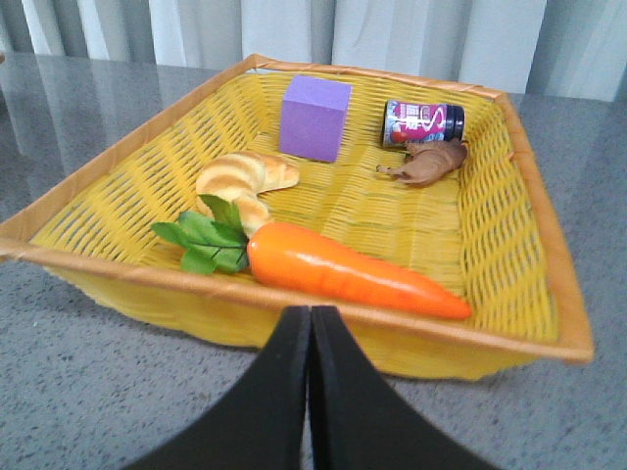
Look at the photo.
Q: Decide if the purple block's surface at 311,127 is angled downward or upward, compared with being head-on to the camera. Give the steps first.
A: Normal (right, down, forward): (-0.14, 0.64, -0.75)
Result: Down.
